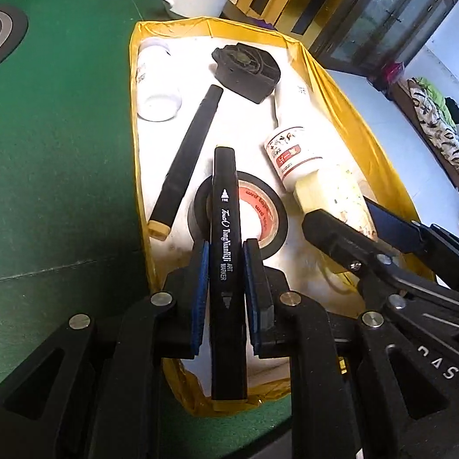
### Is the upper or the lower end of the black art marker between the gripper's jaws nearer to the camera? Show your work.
Ends: upper (224,146); lower (229,400)
Axis, lower to upper (right, down, forward): [-0.02, -0.89, 0.46]
Result: lower

